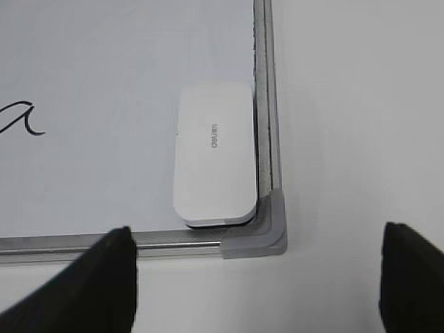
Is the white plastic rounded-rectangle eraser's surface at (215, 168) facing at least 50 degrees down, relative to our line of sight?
Nope.
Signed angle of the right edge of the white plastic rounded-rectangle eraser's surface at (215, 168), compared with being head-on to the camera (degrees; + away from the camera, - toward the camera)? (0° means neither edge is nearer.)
-6
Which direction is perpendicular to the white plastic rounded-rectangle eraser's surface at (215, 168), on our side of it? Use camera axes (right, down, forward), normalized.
(-0.08, -0.57, -0.82)
